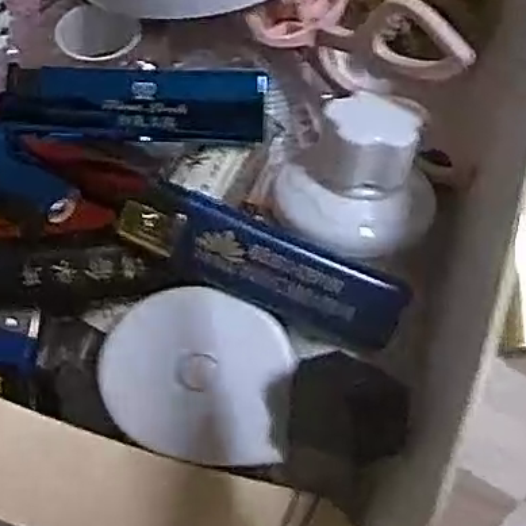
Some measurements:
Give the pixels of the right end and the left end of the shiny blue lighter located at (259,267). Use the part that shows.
(397,325) and (125,199)

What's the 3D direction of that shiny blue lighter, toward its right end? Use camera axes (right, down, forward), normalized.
x=0.89, y=0.45, z=0.02

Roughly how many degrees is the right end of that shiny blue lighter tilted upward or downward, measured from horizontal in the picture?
down by 25°

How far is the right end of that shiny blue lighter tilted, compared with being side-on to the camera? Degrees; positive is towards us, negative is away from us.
-1

